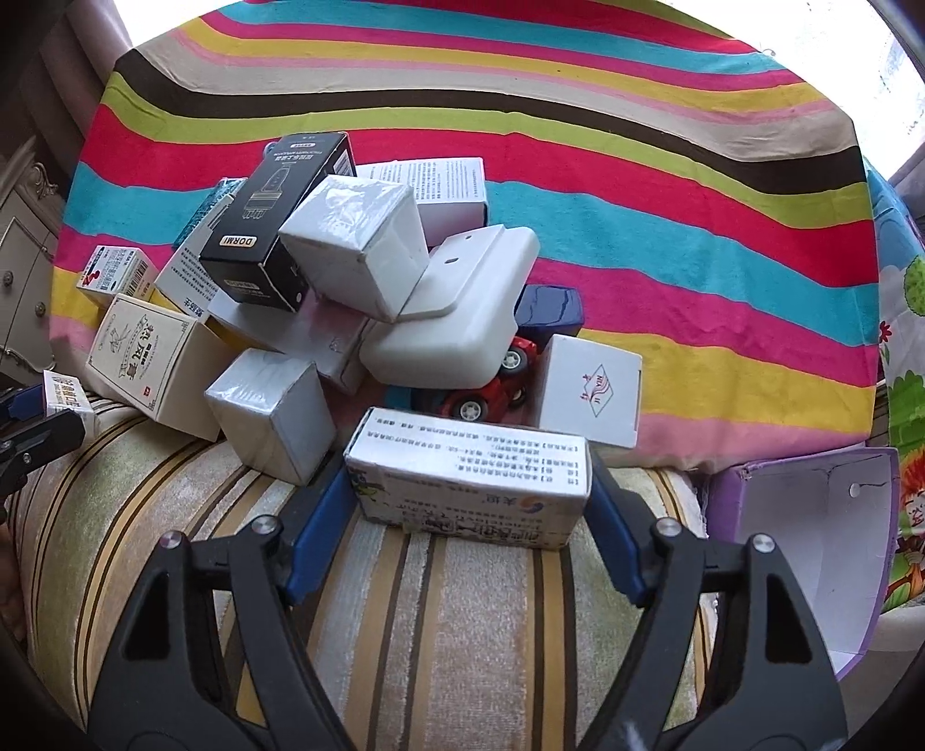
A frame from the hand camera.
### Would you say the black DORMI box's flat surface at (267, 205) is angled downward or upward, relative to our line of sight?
Up.

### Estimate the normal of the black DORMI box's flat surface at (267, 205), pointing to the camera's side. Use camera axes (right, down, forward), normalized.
x=0.03, y=-0.30, z=-0.95

